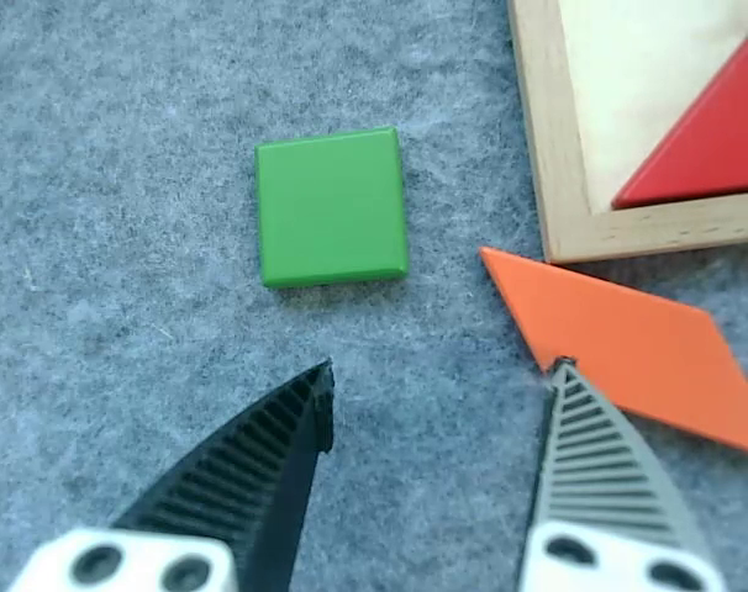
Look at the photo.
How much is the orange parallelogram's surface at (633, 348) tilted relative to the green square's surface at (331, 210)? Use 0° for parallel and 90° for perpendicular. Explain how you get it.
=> Normal (right, down, forward): [-0.13, -0.05, -0.99]
Other normal: [-0.12, -0.09, -0.99]
Result: 2°
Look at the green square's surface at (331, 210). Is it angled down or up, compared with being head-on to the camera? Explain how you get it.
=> Normal (right, down, forward): [-0.12, -0.09, -0.99]
Result: up
